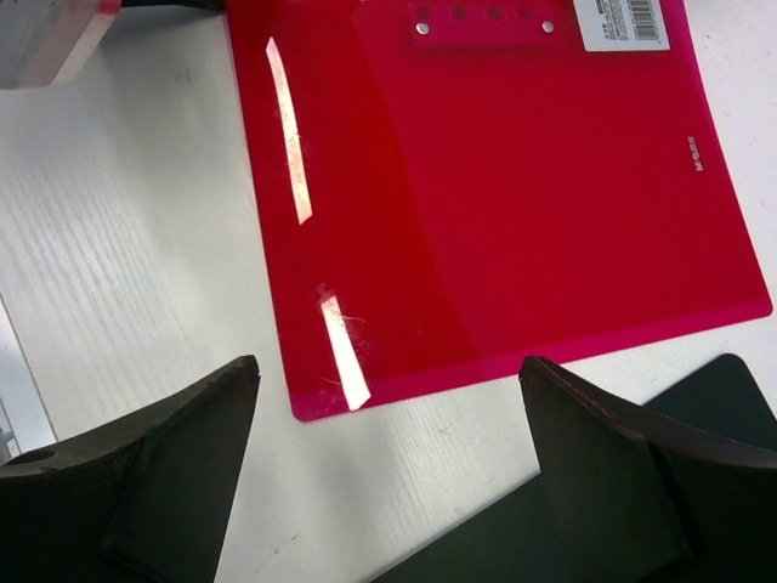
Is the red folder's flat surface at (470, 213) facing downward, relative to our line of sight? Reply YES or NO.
NO
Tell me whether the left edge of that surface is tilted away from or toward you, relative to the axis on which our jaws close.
toward
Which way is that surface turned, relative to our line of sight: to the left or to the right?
right
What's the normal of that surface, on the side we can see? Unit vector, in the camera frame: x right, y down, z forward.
x=0.21, y=-0.23, z=-0.95
